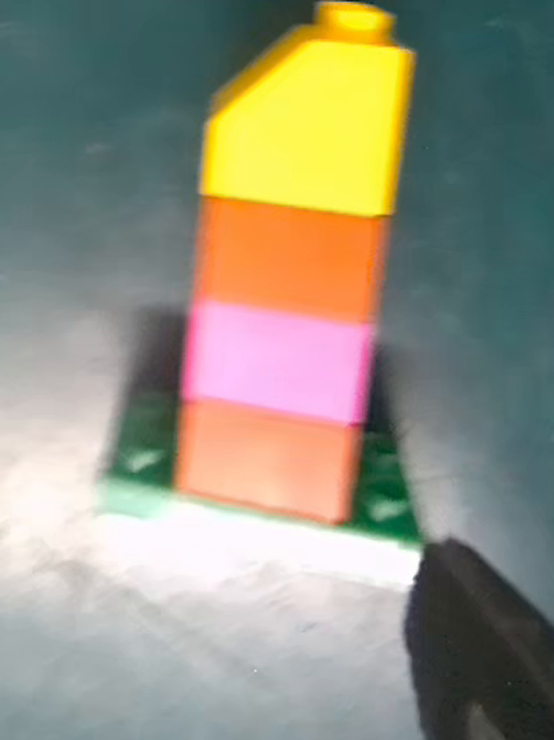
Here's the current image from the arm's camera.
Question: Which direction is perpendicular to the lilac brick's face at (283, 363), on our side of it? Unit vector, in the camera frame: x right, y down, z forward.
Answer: x=0.03, y=0.44, z=-0.90

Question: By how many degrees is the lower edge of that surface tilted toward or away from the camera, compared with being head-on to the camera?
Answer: away by 25 degrees

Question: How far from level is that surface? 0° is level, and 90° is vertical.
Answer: 2 degrees

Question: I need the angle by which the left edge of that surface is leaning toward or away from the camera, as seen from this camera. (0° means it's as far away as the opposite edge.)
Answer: toward by 2 degrees

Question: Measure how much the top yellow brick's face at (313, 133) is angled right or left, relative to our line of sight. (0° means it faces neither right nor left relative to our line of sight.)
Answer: right by 5 degrees

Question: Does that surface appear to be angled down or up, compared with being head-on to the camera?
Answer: down

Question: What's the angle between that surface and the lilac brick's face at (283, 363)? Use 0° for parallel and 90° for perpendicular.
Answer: 2 degrees

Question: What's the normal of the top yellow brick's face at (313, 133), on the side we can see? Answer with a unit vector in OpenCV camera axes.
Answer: x=0.03, y=0.40, z=-0.91

